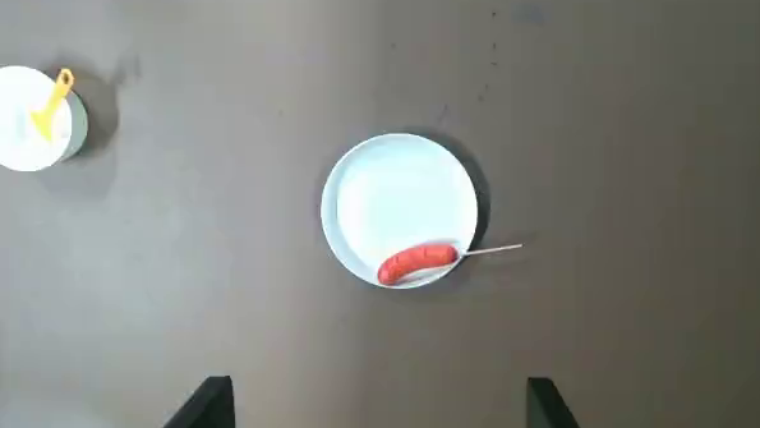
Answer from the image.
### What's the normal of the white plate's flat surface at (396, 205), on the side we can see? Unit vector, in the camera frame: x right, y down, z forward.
x=-0.11, y=0.15, z=-0.98

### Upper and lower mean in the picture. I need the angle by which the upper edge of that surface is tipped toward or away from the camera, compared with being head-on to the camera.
toward by 8°

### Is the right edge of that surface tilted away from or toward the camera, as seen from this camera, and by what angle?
toward by 4°

